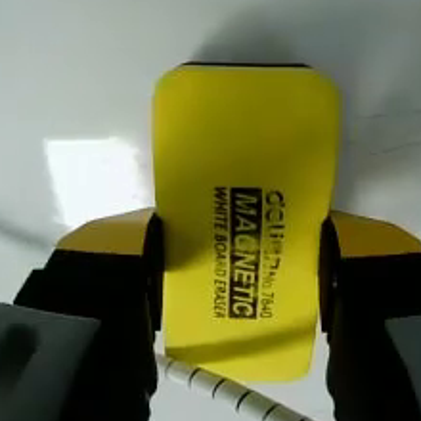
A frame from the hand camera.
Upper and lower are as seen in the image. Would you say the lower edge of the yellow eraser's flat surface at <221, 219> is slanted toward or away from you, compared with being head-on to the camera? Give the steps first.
Normal (right, down, forward): x=-0.10, y=0.36, z=-0.93
Result: Away.
